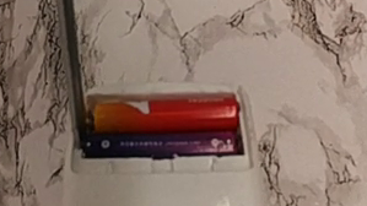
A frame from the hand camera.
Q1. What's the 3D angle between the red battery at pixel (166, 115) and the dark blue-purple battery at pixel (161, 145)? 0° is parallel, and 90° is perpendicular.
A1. 2 degrees.

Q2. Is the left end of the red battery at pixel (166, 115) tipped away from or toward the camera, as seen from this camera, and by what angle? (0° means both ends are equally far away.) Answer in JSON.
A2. {"direction": "toward", "degrees": 3}

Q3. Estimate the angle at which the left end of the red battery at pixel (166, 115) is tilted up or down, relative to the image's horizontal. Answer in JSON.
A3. {"direction": "down", "degrees": 3}

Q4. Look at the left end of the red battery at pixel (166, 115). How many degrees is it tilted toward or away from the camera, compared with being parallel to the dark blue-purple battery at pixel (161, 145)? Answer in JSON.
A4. {"direction": "away", "degrees": 1}

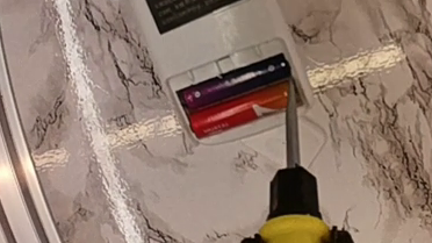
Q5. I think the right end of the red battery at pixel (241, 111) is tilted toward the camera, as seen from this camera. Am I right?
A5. Yes.

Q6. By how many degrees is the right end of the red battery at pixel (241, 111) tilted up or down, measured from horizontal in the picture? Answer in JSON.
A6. {"direction": "up", "degrees": 19}

